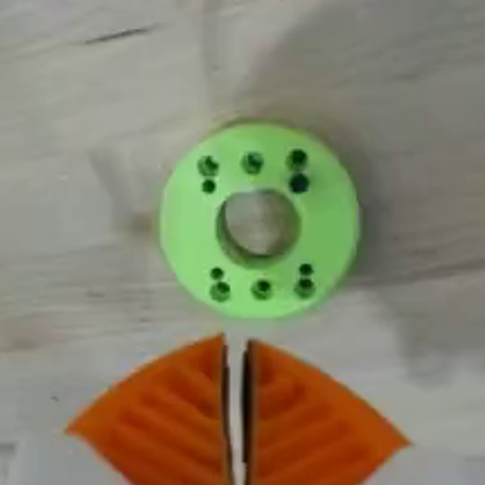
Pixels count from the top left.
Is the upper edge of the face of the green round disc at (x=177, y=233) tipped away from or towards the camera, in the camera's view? towards the camera
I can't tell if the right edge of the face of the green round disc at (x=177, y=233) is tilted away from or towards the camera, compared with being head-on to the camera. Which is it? towards the camera
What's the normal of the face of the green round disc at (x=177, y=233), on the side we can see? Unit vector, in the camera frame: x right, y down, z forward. (-0.11, 0.25, -0.96)
